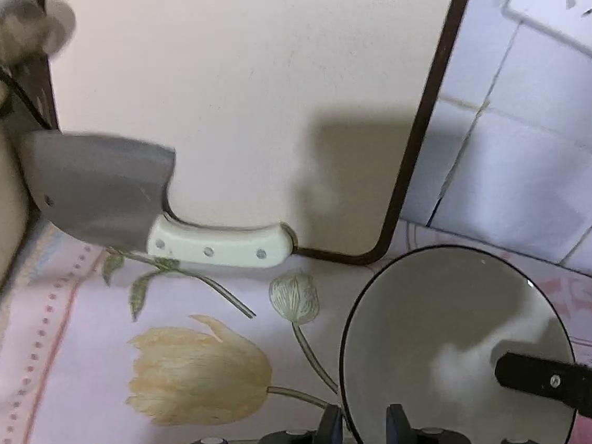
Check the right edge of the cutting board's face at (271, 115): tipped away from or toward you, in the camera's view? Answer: Toward.
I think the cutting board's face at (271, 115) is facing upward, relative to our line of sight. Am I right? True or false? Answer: False.
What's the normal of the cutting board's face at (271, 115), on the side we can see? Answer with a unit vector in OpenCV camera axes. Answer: [-0.19, 0.57, -0.80]
